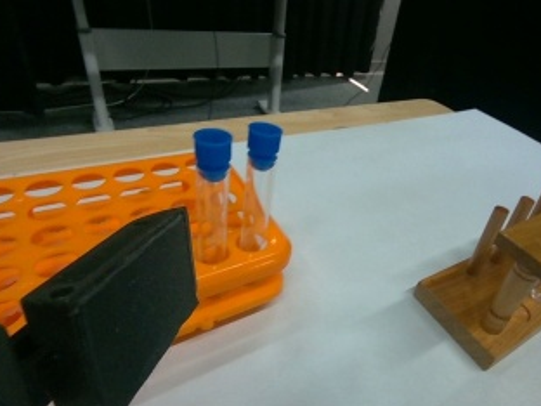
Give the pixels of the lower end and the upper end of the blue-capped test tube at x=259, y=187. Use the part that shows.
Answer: x=253, y=251 and x=265, y=122
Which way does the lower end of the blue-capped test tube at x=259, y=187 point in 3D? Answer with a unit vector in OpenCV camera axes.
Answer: (-0.10, 0.81, 0.58)
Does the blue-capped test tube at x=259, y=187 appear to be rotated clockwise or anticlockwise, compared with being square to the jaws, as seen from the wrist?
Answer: Clockwise
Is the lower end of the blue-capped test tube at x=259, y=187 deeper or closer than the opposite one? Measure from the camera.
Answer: Deeper
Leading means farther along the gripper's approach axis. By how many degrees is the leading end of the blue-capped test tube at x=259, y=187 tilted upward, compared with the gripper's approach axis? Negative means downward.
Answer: -73
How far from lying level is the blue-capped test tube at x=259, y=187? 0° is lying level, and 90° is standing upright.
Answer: 88°
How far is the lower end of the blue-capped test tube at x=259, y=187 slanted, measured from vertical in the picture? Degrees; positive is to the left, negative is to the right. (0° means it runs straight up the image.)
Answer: 6
